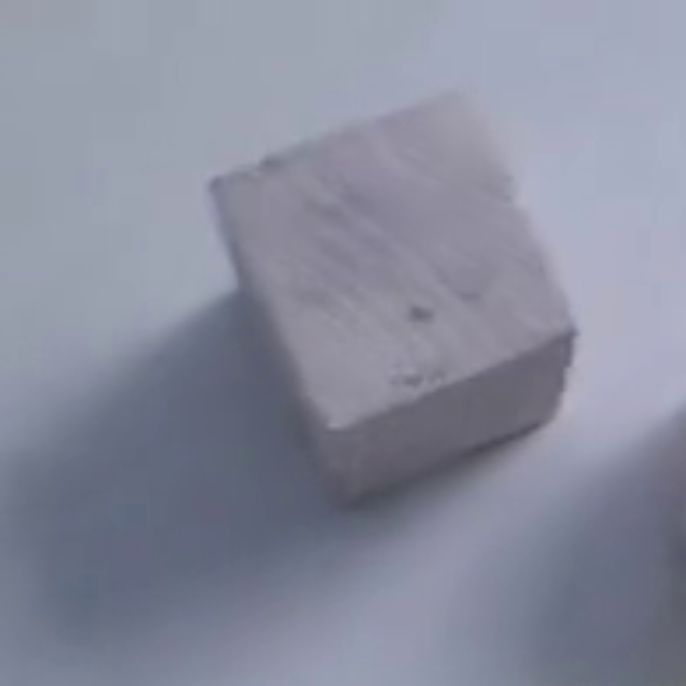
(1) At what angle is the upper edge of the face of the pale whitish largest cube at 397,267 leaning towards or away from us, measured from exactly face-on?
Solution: 21 deg away from us
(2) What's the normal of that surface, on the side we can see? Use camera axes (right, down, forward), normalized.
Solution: x=-0.03, y=-0.32, z=-0.95
